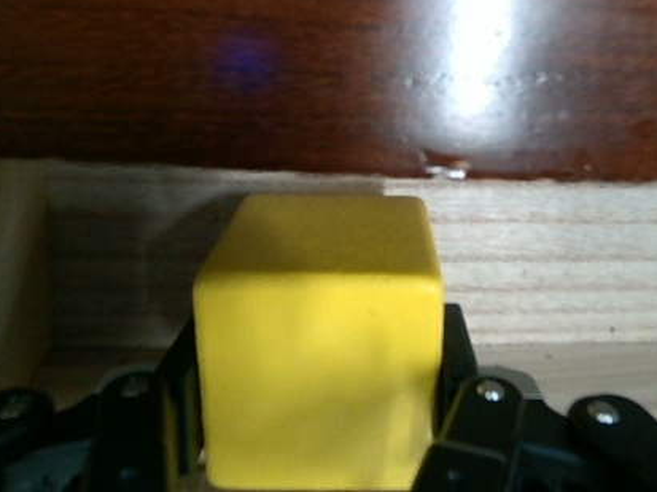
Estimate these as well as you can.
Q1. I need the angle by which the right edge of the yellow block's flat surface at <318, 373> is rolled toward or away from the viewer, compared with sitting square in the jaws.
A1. 0°.

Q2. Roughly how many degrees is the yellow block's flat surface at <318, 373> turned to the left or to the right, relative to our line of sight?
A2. Left by 5°.

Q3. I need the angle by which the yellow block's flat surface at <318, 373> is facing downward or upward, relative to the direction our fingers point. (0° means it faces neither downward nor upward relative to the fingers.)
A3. Down by 2°.

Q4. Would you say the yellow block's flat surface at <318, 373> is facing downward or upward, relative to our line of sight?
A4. Down.

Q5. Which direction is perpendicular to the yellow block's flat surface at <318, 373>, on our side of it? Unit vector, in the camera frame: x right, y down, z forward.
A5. [-0.06, 0.36, -0.93]

